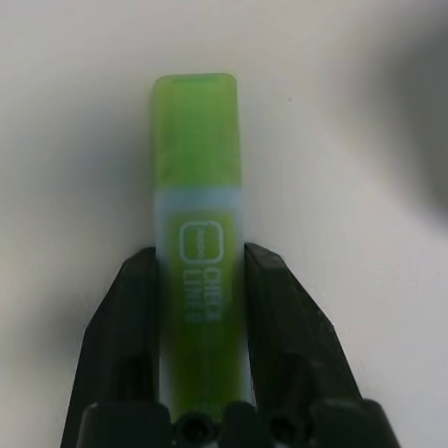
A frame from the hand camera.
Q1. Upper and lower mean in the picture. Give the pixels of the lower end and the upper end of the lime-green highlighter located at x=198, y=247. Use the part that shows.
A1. x=203, y=421 and x=194, y=75

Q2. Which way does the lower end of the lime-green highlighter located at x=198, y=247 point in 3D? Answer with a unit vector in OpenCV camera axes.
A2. x=0.04, y=0.99, z=-0.15

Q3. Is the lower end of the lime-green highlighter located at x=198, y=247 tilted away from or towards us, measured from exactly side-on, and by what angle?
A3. 7° towards

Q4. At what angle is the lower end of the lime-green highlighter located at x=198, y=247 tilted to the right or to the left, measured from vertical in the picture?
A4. 1° right

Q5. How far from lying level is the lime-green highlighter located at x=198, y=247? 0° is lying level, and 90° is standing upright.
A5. 0°

